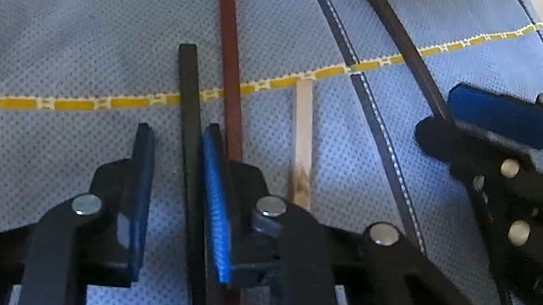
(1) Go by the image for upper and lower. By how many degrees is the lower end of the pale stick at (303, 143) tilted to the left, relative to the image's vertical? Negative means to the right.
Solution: 2
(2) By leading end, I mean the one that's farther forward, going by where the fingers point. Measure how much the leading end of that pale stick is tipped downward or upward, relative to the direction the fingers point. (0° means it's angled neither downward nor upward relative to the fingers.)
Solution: 42° up.
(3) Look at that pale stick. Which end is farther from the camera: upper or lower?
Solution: Upper.
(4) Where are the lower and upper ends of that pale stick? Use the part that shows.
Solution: (299, 210) and (304, 77)
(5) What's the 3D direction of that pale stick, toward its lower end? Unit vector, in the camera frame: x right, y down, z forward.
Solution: x=-0.06, y=0.95, z=-0.31
